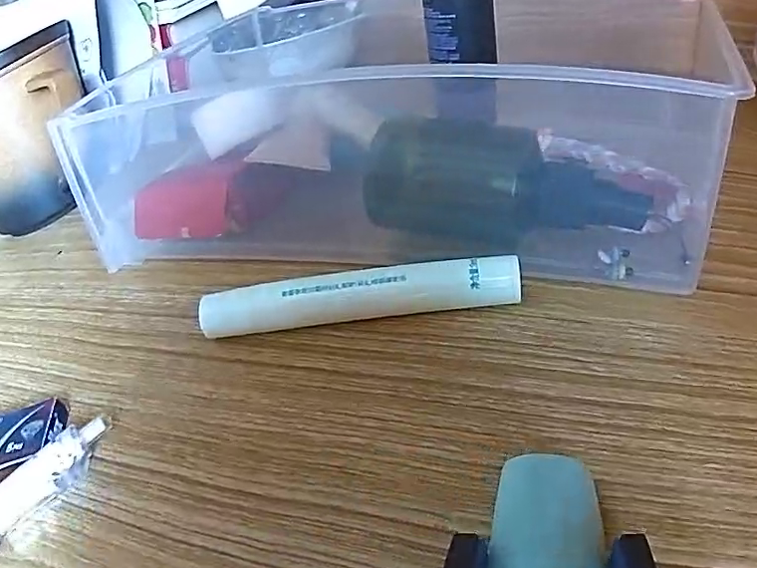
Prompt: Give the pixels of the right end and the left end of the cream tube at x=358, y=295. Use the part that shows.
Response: x=520, y=278 and x=198, y=319

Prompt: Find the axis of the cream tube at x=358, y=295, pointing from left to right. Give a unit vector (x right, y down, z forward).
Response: [0.98, -0.11, -0.17]

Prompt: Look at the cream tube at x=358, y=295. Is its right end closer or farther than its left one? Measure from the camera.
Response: Closer

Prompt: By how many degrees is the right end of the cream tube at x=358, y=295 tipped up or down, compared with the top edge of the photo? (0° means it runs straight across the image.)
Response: Up by 7 degrees

